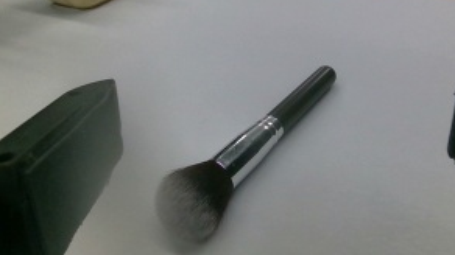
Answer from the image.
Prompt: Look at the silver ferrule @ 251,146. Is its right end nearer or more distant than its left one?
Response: More distant.

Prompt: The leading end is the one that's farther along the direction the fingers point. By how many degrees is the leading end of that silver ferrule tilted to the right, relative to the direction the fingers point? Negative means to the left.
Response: 40

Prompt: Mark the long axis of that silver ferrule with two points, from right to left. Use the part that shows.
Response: 279,121 and 222,171

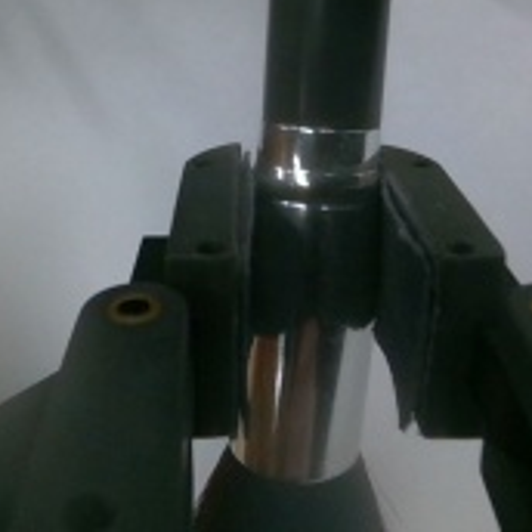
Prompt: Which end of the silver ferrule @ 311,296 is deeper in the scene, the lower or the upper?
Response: Lower.

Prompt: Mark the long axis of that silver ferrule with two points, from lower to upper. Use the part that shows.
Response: 296,481 and 323,127

